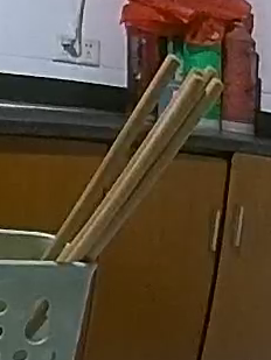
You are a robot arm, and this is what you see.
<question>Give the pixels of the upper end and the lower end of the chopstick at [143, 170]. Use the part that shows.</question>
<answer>[212, 71] and [70, 268]</answer>
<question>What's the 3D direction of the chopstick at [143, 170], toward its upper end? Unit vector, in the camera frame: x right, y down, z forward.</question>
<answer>(0.60, -0.78, -0.17)</answer>
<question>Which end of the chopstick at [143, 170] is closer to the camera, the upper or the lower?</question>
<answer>upper</answer>
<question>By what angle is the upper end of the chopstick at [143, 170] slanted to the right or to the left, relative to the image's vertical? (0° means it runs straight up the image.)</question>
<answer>36° right</answer>
